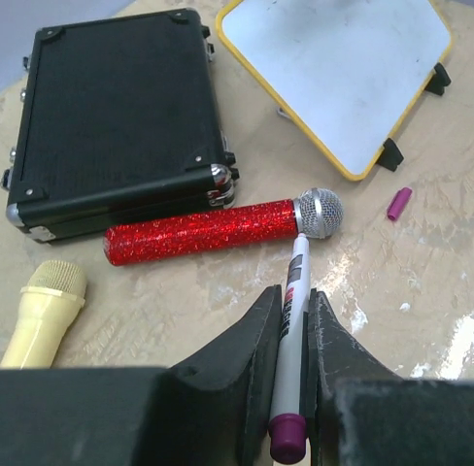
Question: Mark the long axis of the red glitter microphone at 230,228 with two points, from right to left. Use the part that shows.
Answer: 343,209 and 103,249

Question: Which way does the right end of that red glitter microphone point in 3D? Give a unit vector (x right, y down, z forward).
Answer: (0.97, -0.16, -0.16)

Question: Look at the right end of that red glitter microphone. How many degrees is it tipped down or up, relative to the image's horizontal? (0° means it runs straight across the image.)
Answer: 9° up

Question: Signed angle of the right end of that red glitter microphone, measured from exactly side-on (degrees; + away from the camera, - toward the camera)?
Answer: -11

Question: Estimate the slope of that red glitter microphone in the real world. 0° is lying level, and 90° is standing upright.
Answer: 3°

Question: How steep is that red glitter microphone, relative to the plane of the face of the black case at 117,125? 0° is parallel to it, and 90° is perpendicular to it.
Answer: 2°

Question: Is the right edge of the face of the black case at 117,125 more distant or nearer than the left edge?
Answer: nearer

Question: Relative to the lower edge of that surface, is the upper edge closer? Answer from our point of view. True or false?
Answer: false

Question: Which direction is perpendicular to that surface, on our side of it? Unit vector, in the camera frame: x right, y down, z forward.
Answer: (-0.18, -0.49, -0.85)

